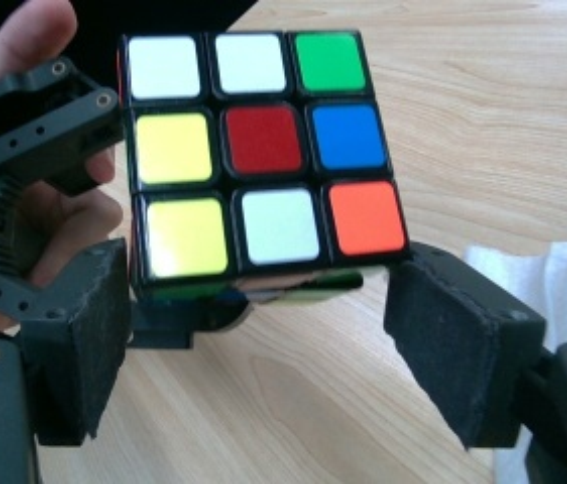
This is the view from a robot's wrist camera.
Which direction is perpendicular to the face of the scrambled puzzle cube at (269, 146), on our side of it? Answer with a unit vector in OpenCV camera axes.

x=0.22, y=-0.21, z=-0.95

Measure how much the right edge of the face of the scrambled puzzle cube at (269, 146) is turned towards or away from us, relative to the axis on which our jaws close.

5 deg away

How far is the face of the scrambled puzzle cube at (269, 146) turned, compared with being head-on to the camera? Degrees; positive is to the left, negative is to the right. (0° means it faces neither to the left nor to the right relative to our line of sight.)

-12

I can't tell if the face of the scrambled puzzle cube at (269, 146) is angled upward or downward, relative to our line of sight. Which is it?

up

